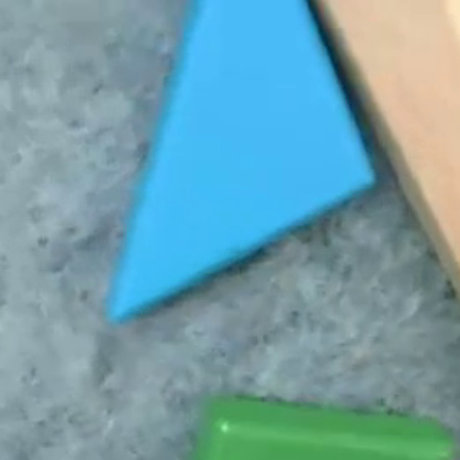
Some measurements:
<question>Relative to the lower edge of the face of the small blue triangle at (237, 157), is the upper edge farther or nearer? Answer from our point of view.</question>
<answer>Nearer.</answer>
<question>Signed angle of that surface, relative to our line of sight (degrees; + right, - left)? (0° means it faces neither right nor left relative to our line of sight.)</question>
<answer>9</answer>
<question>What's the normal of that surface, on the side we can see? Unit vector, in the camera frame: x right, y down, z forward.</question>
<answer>[0.14, 0.24, -0.96]</answer>
